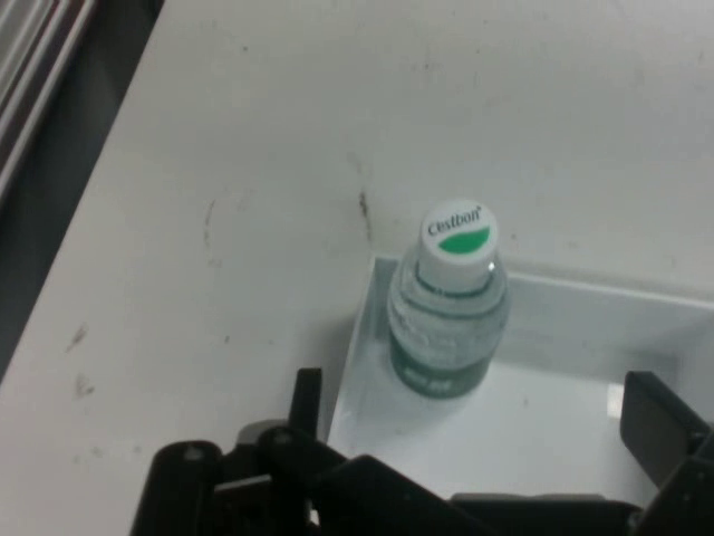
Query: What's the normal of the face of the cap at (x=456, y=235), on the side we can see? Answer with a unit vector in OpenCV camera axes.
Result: (-0.11, -0.31, -0.94)
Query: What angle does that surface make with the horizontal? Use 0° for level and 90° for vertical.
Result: 8 deg.
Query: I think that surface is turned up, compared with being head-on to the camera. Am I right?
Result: Yes.
